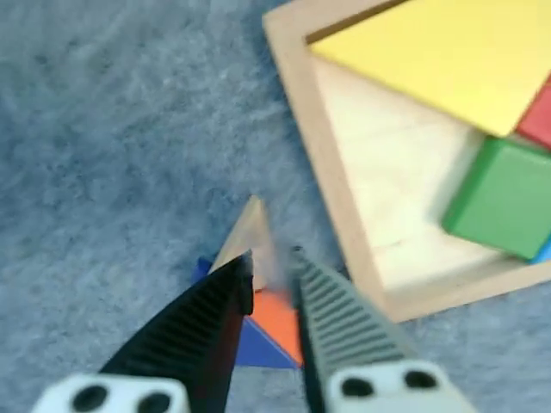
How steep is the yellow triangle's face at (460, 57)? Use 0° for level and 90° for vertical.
1 degree
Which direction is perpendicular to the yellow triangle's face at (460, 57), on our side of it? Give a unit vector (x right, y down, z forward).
x=-0.04, y=0.40, z=-0.91
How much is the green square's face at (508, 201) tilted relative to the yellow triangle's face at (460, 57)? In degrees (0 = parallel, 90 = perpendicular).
1 degree
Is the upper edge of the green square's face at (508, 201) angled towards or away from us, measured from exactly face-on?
towards us
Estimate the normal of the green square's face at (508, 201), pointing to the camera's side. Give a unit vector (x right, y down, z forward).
x=-0.06, y=0.41, z=-0.91
